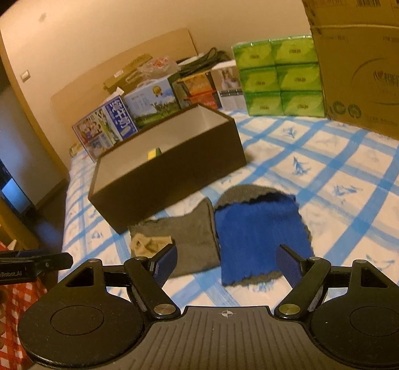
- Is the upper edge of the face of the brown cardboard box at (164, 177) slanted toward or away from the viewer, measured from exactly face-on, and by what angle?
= 27° toward
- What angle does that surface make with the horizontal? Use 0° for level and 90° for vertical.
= 89°
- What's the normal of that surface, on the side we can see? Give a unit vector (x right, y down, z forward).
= [0.31, 0.47, -0.83]
